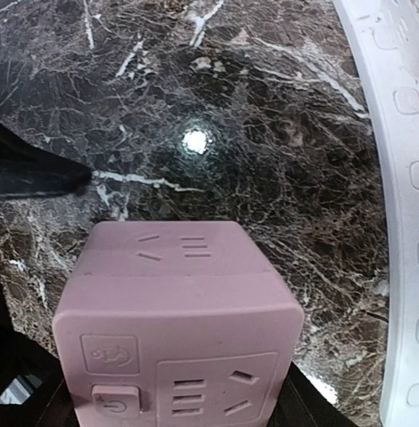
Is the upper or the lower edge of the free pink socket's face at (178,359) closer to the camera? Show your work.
Normal (right, down, forward): [0.19, 0.26, -0.95]
Result: Upper.

